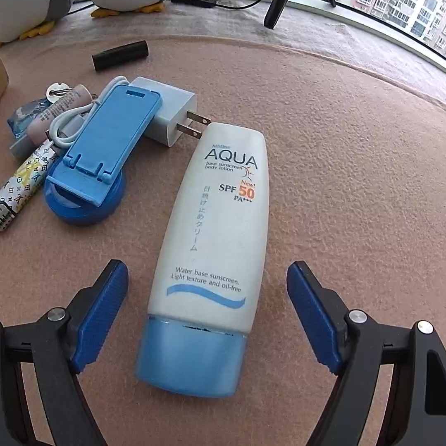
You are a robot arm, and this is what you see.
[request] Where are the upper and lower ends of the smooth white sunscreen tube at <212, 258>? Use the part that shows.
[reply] <237, 119> and <183, 395>
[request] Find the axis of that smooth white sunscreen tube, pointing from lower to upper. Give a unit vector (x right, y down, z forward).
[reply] (0.16, -0.89, 0.42)
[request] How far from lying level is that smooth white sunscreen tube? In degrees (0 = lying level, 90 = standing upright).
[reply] 2 degrees
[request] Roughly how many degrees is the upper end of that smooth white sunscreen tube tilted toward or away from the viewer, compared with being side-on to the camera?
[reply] 23 degrees away
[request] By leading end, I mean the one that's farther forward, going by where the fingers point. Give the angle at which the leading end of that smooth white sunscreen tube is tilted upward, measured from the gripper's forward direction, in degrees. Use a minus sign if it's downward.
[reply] 44
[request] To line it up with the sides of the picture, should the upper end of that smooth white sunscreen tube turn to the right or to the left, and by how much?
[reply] Turn it 11 degrees left
